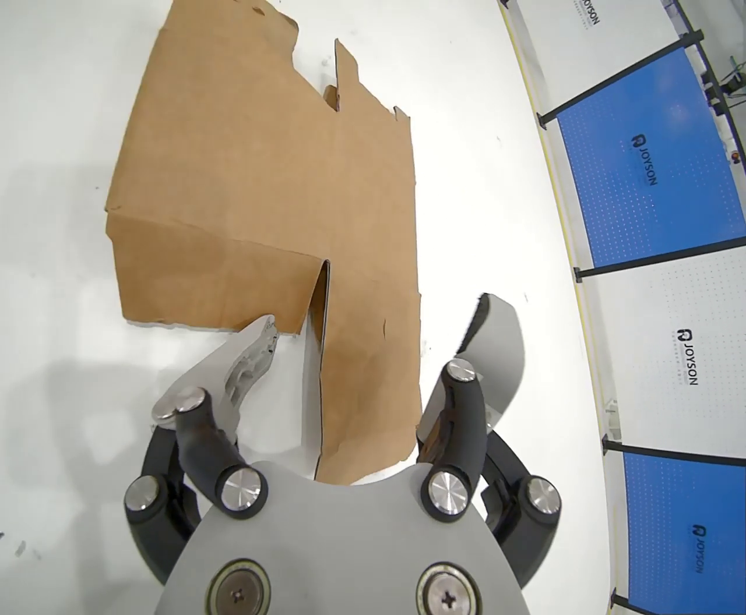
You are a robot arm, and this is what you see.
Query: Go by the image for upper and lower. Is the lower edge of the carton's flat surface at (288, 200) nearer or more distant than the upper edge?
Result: Nearer.
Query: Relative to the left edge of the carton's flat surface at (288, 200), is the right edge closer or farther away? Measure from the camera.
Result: Farther away.
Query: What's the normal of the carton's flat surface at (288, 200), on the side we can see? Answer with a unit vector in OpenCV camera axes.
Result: x=0.65, y=-0.10, z=-0.75
